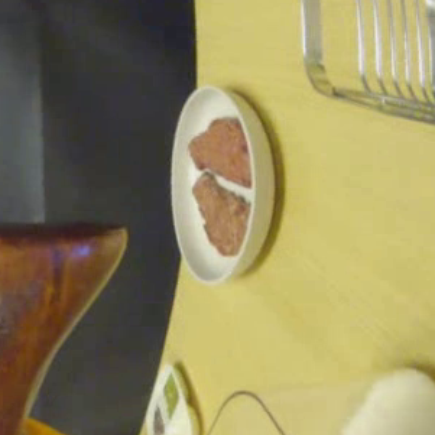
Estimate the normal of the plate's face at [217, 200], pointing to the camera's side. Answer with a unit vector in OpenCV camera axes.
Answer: x=-0.84, y=0.03, z=-0.53
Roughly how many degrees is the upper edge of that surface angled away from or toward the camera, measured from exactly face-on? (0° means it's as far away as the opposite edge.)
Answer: 2 degrees toward the camera
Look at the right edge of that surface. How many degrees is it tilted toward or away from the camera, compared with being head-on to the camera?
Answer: 58 degrees toward the camera
